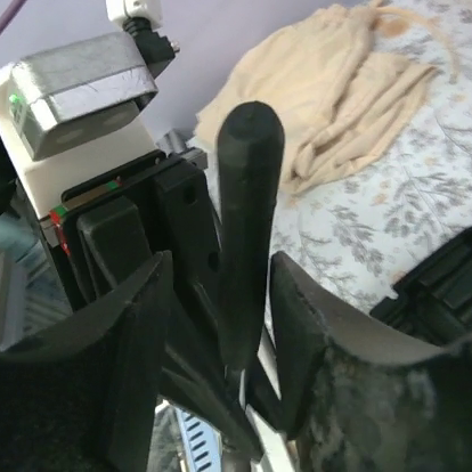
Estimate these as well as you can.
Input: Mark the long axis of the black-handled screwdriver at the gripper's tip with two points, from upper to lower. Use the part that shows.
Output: 255,101 and 236,373
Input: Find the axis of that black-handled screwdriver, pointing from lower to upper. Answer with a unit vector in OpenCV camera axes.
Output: x=0.03, y=-0.69, z=-0.72
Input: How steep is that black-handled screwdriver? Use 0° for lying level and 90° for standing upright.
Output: 54 deg
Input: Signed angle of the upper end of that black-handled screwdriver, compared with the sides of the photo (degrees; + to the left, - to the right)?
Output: -4
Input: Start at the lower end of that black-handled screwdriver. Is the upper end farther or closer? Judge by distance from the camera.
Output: closer
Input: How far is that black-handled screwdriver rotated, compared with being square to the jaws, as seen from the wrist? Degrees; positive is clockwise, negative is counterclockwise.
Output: 1
